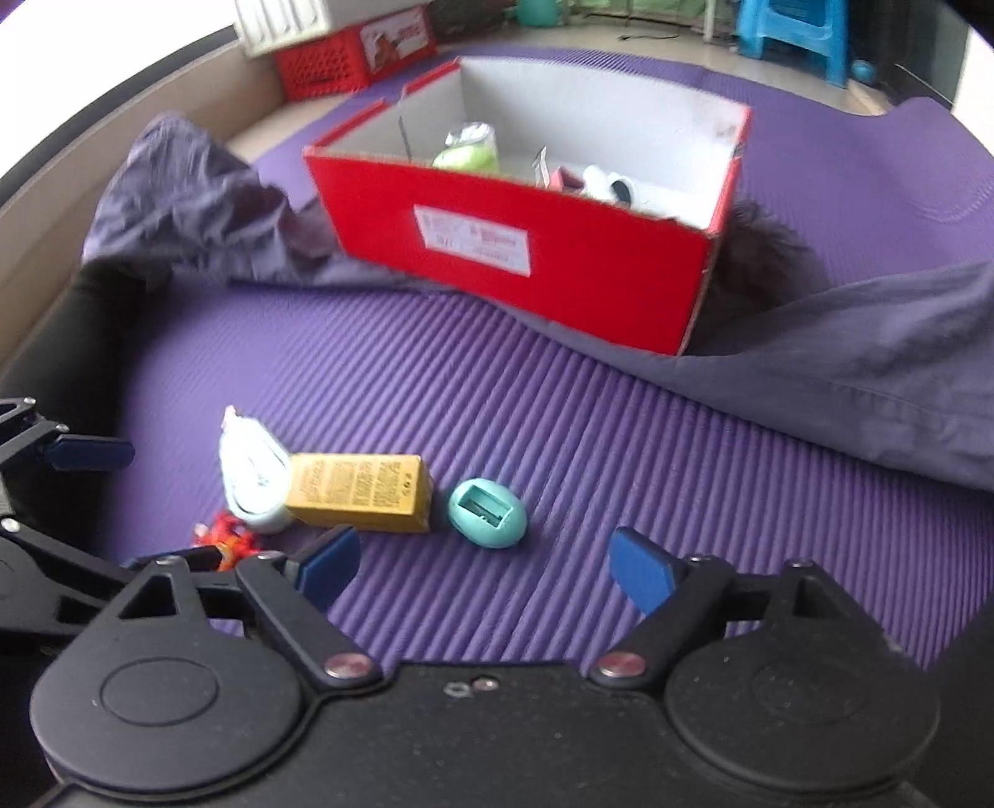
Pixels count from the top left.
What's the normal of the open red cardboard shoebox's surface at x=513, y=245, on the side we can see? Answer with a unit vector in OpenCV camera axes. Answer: x=-0.49, y=0.79, z=-0.37
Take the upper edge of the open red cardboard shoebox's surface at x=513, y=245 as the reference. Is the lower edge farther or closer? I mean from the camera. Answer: farther
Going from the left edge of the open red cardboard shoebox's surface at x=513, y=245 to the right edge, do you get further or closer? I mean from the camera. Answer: closer
